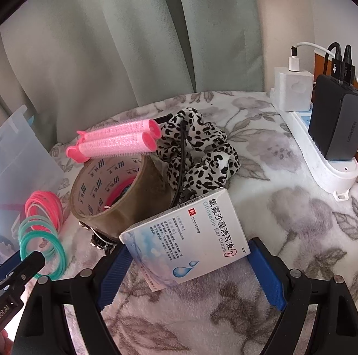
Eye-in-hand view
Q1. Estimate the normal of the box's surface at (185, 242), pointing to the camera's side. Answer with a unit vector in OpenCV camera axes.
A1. [-0.04, -0.04, -1.00]

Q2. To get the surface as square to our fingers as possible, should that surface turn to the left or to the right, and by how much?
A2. Turn it to the left by 1 deg

